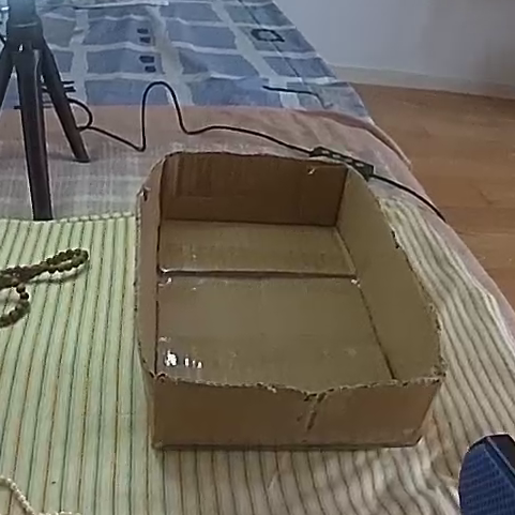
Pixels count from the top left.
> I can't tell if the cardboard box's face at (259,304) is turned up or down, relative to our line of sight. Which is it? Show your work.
Normal (right, down, forward): [0.11, -0.82, -0.56]
Result: up
